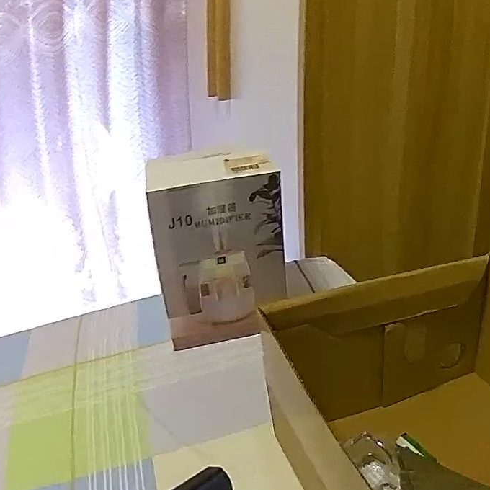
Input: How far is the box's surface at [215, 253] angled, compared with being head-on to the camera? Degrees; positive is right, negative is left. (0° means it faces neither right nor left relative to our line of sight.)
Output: 8
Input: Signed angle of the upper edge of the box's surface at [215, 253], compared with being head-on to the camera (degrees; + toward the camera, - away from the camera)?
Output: 23
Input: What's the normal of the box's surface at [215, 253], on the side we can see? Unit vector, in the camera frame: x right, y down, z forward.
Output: x=0.17, y=0.37, z=-0.91
